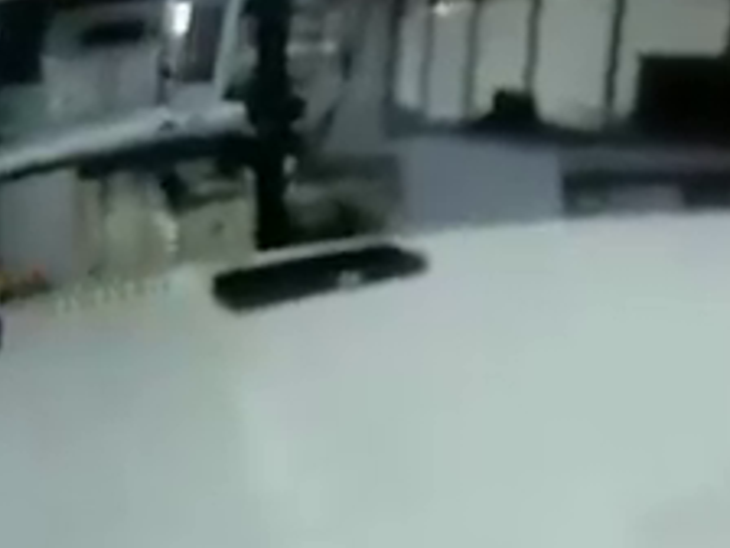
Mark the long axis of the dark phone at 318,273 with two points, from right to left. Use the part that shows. 424,254 and 213,295
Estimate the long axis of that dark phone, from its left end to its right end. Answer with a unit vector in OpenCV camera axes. [0.92, -0.16, 0.36]
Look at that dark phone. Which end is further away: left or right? Right.
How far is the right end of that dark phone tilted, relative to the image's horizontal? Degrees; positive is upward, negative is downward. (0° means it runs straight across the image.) 11
